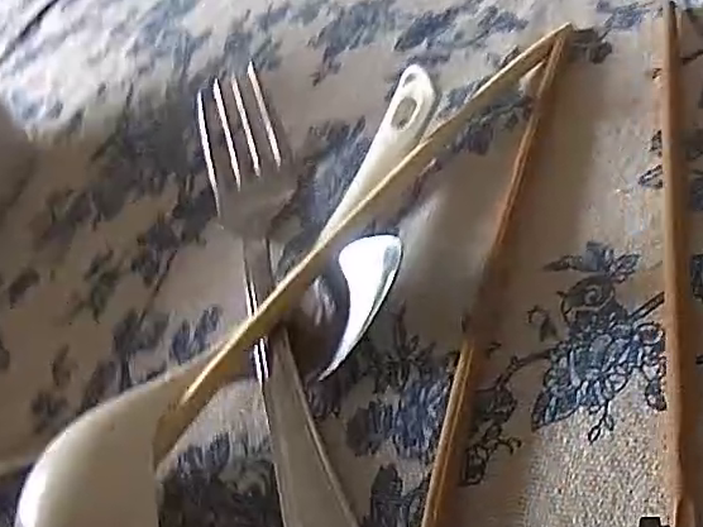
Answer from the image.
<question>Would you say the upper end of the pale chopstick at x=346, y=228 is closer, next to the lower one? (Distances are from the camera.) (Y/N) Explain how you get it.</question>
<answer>Ends: upper x=568, y=25; lower x=149, y=452
Axis, lower to upper (right, down, forward): [0.65, -0.67, 0.36]
Result: N</answer>
